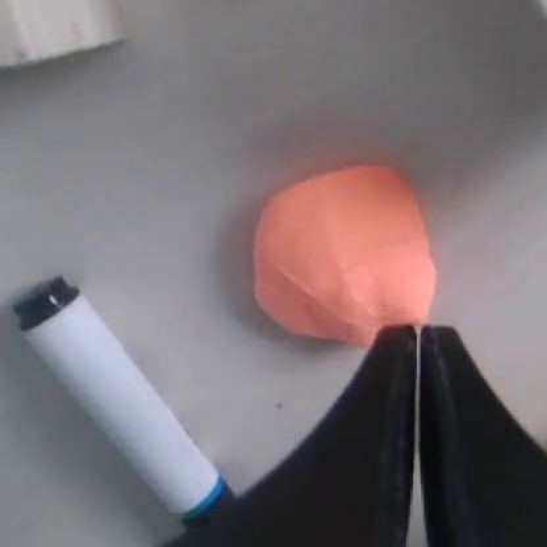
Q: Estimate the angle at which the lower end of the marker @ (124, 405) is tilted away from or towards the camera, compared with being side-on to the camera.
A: Away from the camera by 19°
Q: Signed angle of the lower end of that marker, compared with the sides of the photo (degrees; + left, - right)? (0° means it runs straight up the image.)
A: -39
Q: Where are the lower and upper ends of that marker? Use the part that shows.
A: (215, 518) and (31, 290)
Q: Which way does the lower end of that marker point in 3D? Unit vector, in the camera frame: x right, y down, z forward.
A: x=0.52, y=0.80, z=0.29
